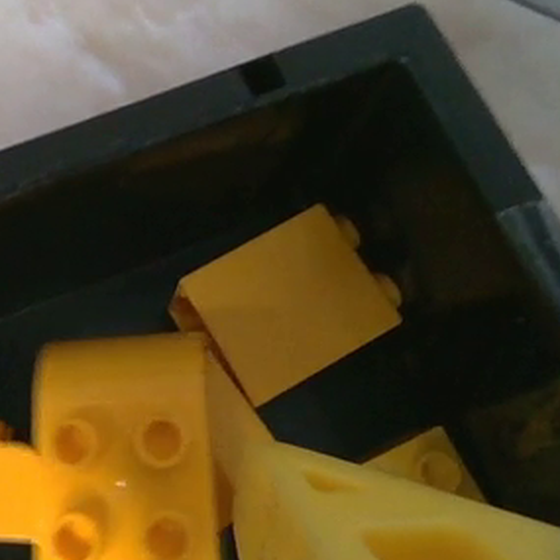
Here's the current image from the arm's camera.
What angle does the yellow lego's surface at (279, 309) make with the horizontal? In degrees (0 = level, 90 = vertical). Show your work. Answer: Normal (right, down, forward): x=0.20, y=-0.24, z=-0.95
Up: x=0.20, y=-0.24, z=-0.95
Result: 0 degrees
